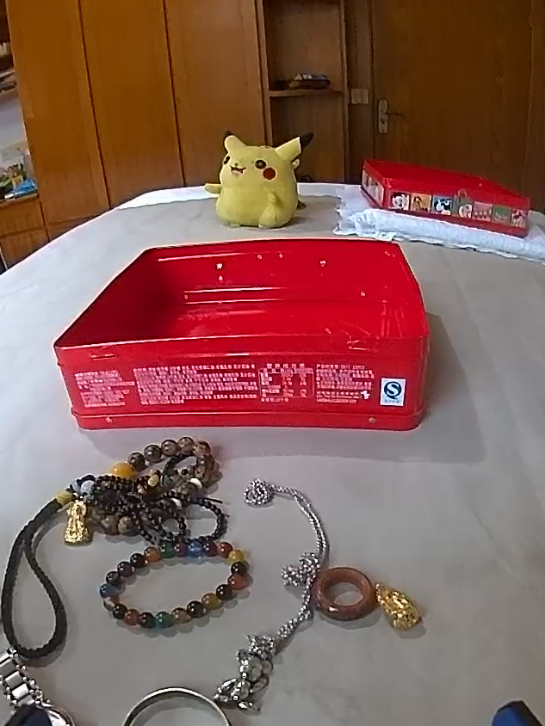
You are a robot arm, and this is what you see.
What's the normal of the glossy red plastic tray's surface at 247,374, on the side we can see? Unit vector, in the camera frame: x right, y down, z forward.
(-0.10, 0.46, -0.88)
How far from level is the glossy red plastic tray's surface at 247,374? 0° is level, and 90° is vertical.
89 deg
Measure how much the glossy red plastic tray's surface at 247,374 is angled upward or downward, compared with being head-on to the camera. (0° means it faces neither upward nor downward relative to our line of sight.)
down by 29 deg
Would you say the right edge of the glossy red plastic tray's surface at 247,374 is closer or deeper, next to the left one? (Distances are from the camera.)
closer
